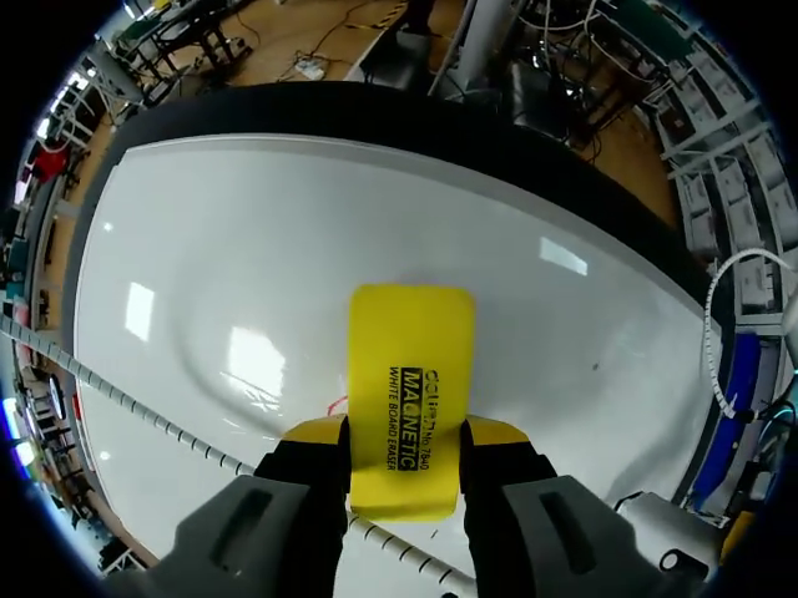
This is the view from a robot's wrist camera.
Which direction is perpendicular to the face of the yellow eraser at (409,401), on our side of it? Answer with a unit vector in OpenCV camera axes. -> (0.01, -0.11, -0.99)
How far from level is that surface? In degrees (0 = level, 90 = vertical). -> 2°.
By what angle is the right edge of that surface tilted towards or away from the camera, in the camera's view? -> 3° away from the camera.
